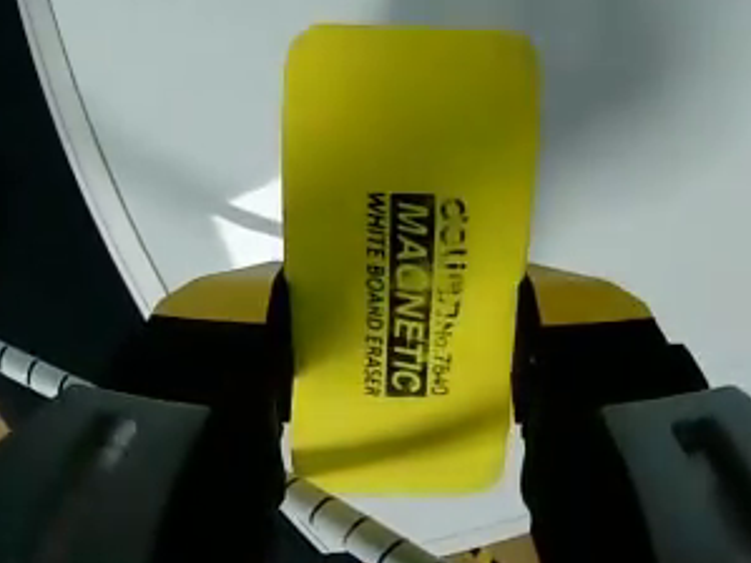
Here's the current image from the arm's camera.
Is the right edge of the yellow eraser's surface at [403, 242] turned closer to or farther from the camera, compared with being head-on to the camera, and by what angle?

3° farther from the camera

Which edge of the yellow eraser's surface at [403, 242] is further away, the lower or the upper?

the lower edge

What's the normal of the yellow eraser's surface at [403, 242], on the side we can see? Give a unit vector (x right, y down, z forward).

(-0.01, 0.31, -0.95)

